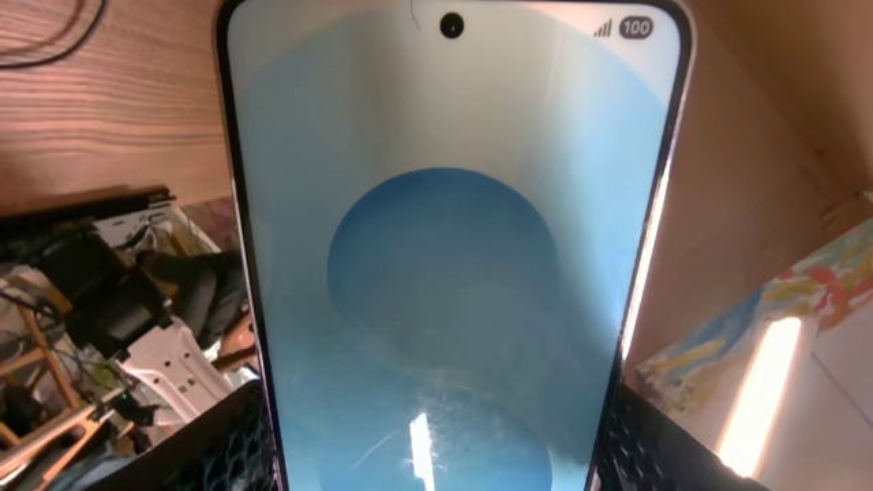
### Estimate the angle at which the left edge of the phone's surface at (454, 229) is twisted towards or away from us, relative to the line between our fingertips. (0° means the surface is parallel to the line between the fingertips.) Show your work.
Normal (right, down, forward): (0.01, 0.33, -0.94)
Line between the fingertips: (1.00, 0.01, 0.00)
Result: towards by 1°

